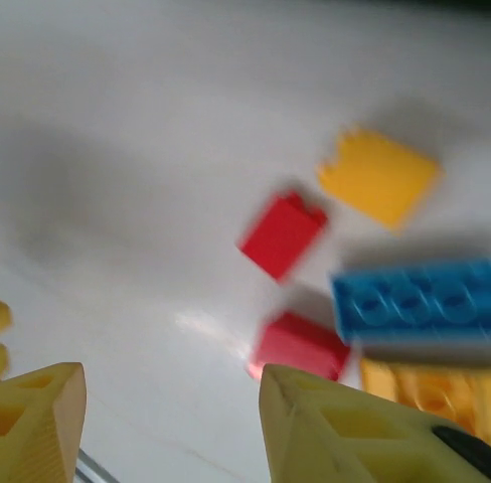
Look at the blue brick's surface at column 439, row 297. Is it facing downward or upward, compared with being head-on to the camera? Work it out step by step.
Normal (right, down, forward): x=-0.38, y=0.09, z=-0.92
Result: downward
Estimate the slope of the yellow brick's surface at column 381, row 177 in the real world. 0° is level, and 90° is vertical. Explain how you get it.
Normal (right, down, forward): x=-0.38, y=0.08, z=-0.92
Up: x=-0.37, y=0.08, z=-0.93
Result: 0 degrees
